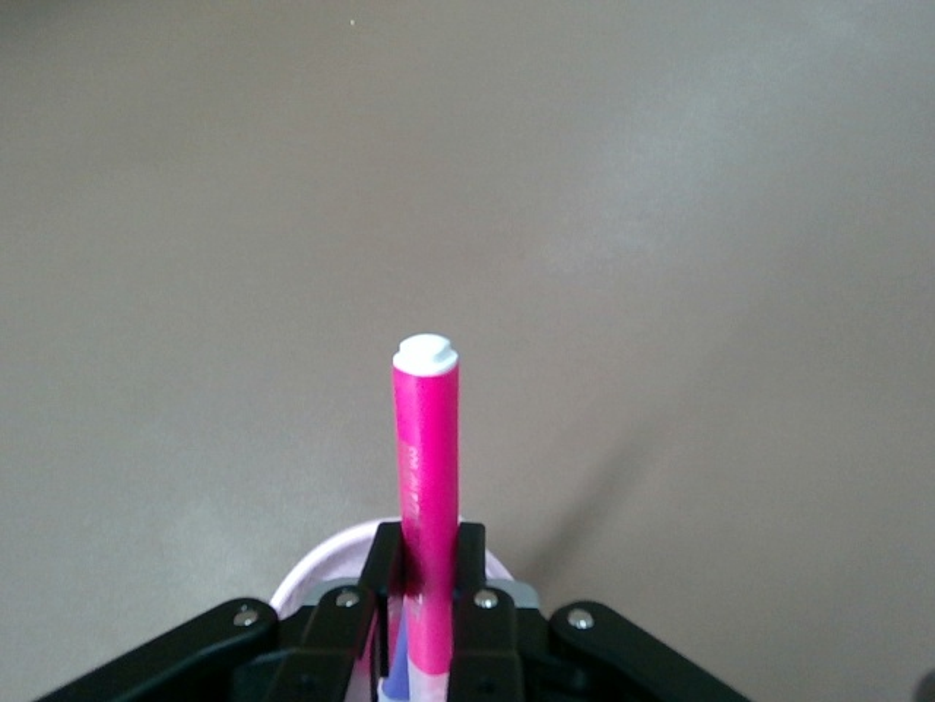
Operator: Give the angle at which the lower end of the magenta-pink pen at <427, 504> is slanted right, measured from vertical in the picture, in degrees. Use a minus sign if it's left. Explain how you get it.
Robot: Ends: lower <434, 701>; upper <421, 334>
Result: 2
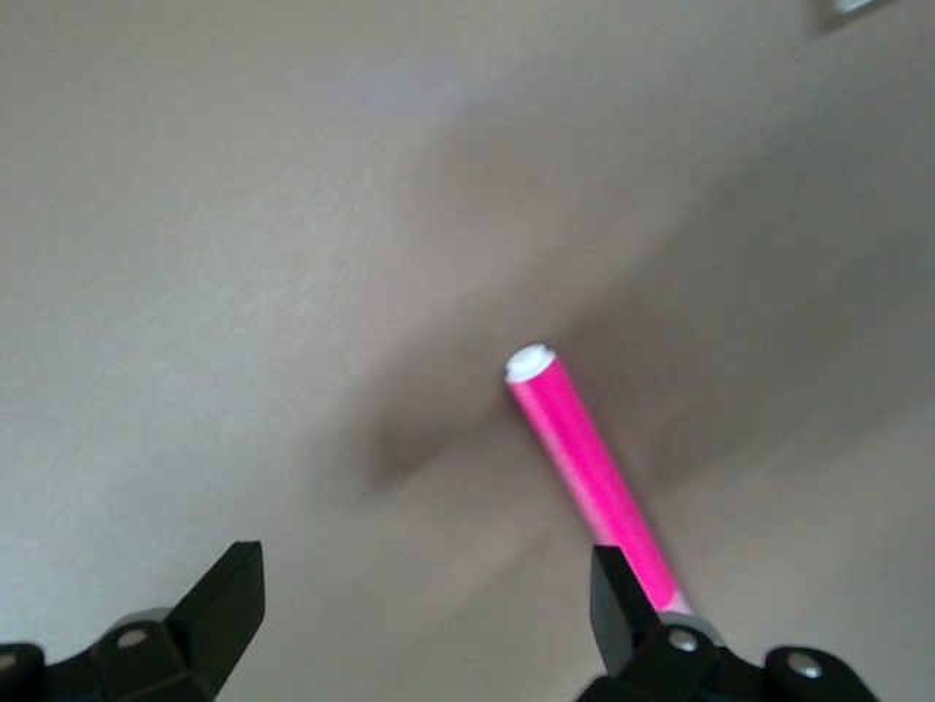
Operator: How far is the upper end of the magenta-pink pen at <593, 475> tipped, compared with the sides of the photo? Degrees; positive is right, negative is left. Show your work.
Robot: Ends: upper <520, 350>; lower <677, 618>
Result: -30
